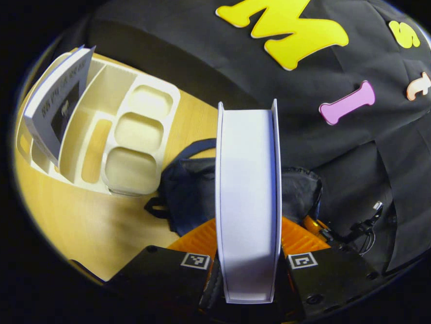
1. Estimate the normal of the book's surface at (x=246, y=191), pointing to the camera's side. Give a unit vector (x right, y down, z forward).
(-0.18, -0.17, -0.97)
